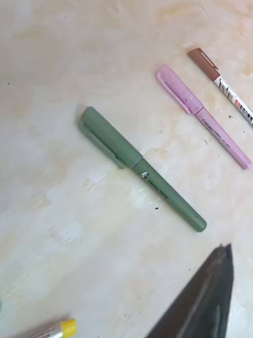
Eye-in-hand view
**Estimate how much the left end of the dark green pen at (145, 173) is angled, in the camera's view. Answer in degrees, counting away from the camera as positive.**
-4

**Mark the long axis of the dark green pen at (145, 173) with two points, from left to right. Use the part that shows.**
(79, 114) and (206, 227)

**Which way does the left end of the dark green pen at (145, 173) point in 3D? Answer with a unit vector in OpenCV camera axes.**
x=-0.73, y=-0.68, z=-0.02

